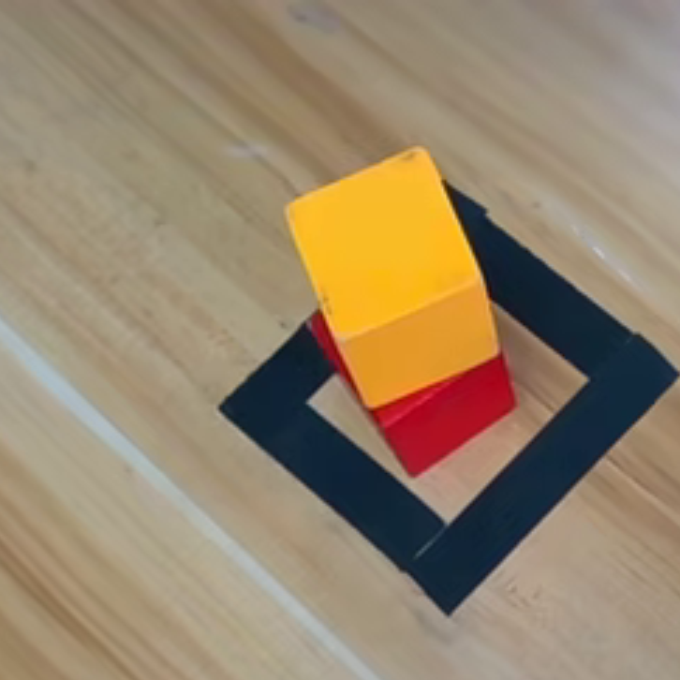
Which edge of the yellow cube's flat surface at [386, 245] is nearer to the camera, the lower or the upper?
The lower edge
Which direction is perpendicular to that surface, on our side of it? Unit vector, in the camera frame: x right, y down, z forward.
(-0.24, -0.44, -0.86)
